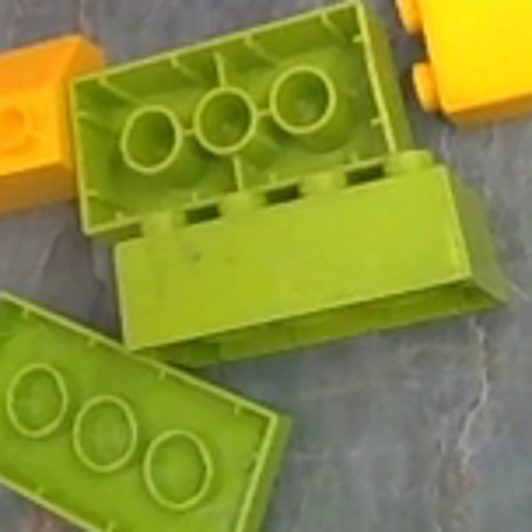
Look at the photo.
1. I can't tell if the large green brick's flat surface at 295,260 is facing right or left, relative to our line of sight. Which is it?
left
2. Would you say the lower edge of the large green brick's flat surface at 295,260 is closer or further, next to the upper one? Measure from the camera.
closer
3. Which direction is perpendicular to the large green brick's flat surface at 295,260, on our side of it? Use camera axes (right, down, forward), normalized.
[-0.32, -0.14, -0.94]
